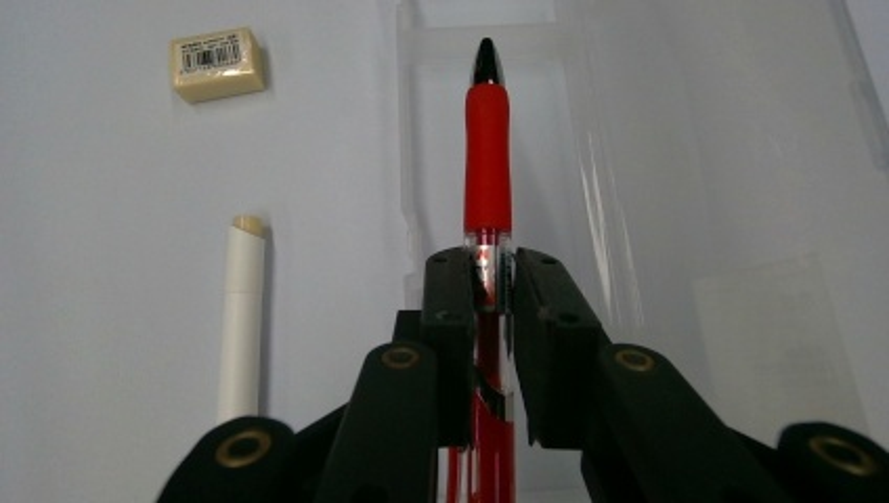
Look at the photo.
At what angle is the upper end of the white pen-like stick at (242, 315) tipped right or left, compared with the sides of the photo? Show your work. Ends: upper (247, 216); lower (238, 420)
Result: Right by 3°
